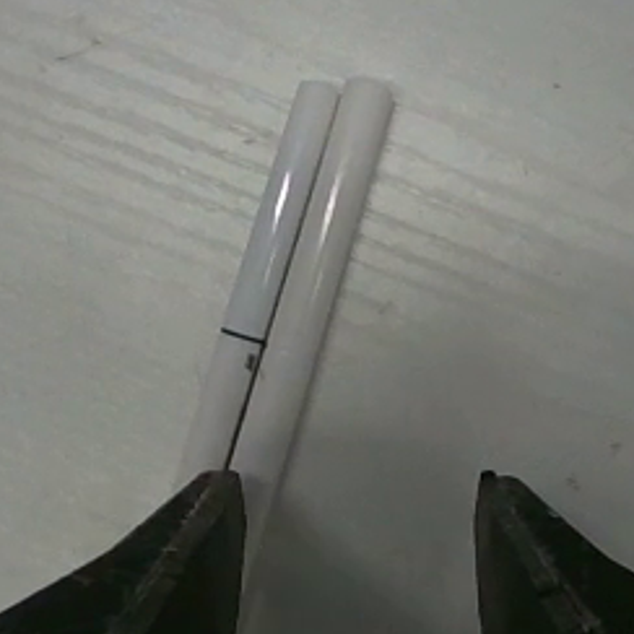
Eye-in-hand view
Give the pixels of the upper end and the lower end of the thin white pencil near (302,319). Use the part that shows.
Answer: (371,79) and (234,558)
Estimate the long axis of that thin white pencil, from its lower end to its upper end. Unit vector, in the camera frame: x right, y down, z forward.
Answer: (0.28, -0.96, 0.00)
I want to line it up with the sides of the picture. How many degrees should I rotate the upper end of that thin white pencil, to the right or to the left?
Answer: Turn it 16 degrees left
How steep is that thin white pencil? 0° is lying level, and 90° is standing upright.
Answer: 0 degrees
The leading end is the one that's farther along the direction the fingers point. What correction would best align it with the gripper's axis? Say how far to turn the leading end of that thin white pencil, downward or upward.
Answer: Turn it 42 degrees down
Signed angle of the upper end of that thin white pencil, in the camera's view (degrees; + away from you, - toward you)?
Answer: 0
